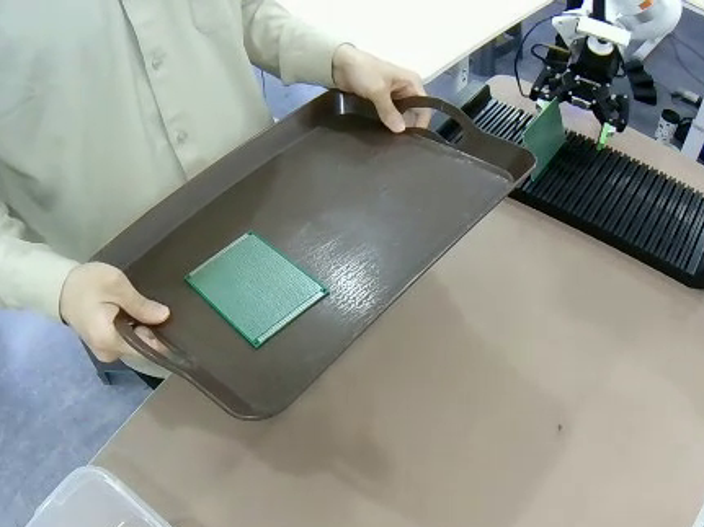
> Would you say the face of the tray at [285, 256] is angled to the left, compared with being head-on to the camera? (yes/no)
Yes.
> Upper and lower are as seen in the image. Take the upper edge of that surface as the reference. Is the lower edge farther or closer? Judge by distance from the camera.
Closer.
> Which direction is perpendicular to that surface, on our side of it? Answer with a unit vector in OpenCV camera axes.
[-0.14, -0.69, -0.71]
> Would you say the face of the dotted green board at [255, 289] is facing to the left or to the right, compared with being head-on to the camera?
Left.
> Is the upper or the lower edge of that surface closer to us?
Lower.
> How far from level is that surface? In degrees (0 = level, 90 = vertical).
5°.
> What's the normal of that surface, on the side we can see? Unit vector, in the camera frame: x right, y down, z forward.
[-0.12, -0.69, -0.71]
